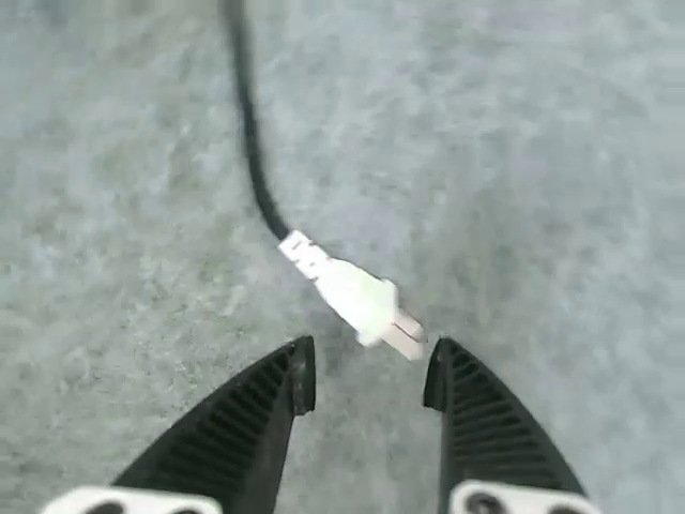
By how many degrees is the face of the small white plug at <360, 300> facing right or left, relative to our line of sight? right by 19°
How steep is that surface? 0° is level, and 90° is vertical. 1°
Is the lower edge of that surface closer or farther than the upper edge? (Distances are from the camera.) farther
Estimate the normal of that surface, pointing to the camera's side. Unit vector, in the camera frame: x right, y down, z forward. [0.26, 0.35, -0.90]
